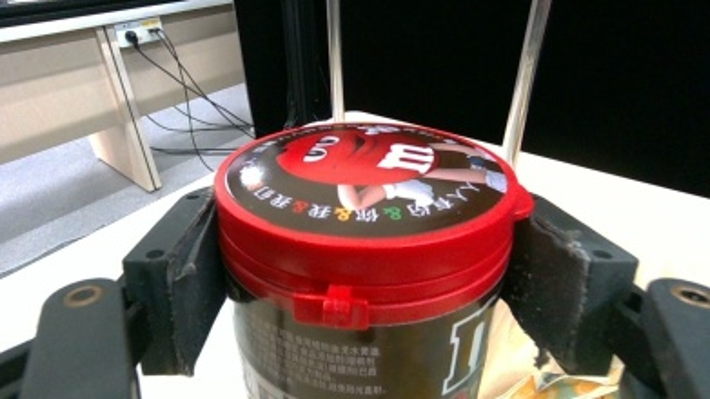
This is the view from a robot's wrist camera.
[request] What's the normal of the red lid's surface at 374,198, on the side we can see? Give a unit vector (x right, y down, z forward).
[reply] (0.02, -0.85, -0.53)
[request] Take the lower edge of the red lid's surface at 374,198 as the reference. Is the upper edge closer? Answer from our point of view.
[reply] nope
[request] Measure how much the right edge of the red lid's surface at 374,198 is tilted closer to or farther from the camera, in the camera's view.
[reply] 5 deg farther
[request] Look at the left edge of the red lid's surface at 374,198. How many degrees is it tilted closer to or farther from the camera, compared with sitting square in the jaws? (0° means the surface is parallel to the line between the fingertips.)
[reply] 1 deg farther
